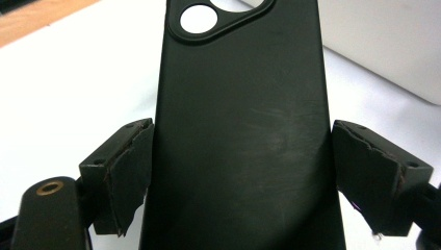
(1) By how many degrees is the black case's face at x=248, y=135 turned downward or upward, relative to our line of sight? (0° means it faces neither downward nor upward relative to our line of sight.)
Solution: 12° up
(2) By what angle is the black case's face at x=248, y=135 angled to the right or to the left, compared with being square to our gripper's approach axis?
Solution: 0°
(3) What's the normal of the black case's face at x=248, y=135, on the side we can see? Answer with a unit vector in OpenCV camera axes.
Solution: x=0.00, y=-0.25, z=-0.97
